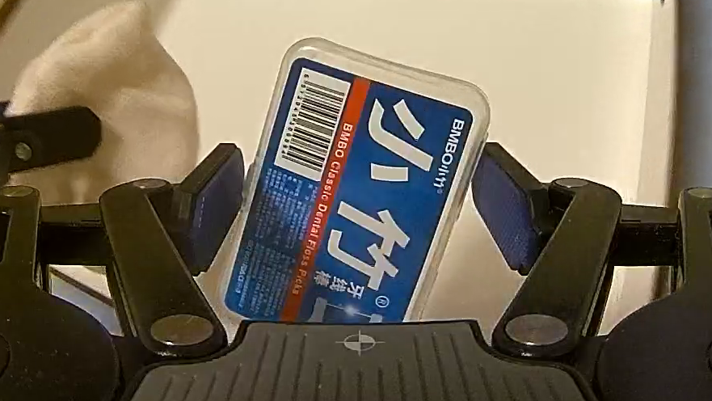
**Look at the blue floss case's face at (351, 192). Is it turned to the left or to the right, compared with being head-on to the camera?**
Left

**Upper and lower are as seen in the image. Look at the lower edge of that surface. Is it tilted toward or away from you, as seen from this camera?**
Away

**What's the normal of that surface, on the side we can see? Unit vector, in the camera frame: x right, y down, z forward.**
x=-0.29, y=0.20, z=-0.94

